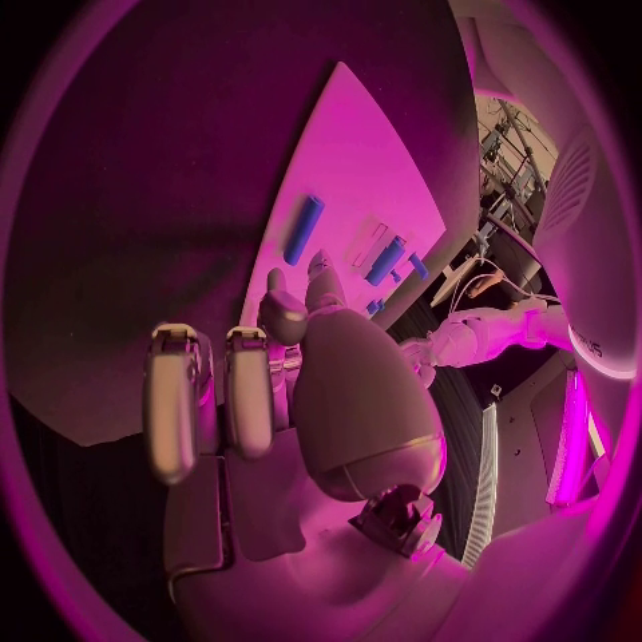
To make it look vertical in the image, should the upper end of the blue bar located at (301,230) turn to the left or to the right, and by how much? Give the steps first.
Ends: upper (317,197); lower (287,263)
Result: Turn it to the left by 25°.
